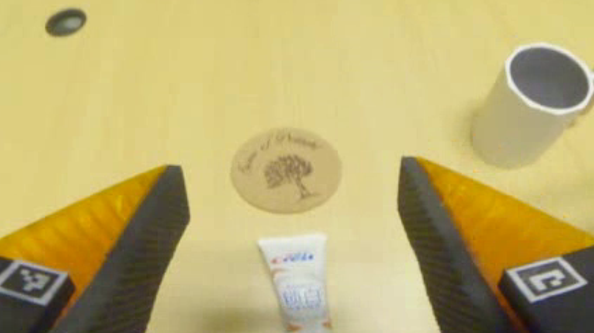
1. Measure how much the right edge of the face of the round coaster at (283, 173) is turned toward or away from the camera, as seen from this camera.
0°
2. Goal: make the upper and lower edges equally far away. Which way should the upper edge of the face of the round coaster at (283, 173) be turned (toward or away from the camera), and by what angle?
turn it 22° toward the camera
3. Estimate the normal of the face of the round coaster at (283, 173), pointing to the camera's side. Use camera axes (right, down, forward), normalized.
(0.02, -0.39, -0.92)
